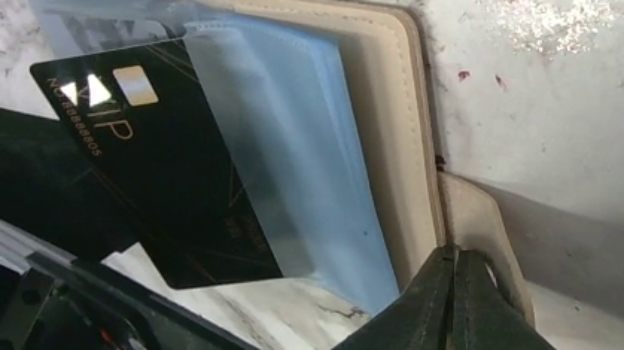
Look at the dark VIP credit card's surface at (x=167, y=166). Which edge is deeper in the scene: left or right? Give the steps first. Normal (right, down, forward): [-0.21, 0.55, -0.81]
Result: Left
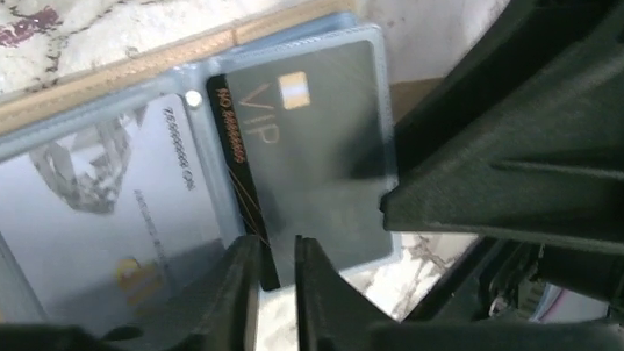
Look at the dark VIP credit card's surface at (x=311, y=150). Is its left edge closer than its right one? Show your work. Normal (right, down, forward): [0.31, 0.32, -0.89]
Result: Yes
